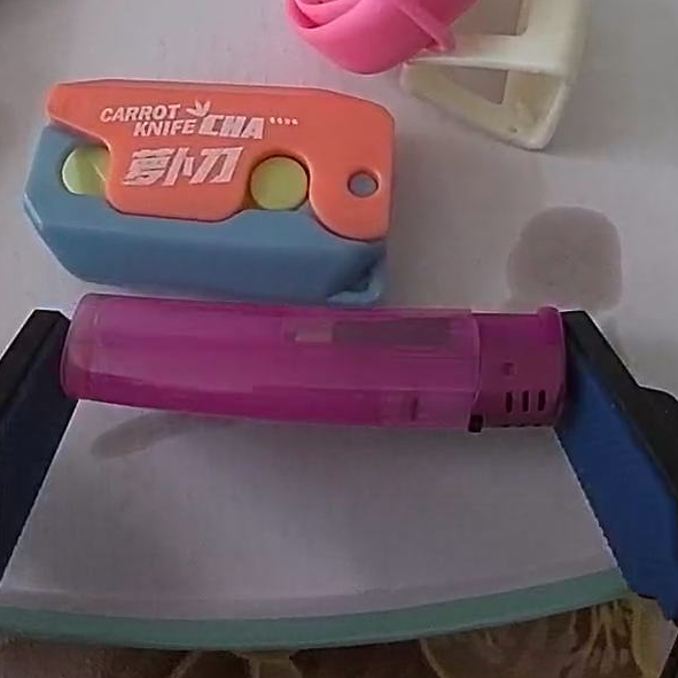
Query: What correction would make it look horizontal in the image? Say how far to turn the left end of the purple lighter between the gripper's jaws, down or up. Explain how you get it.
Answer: Ends: left (63, 348); right (563, 367)
Result: Turn it down by 2 deg.
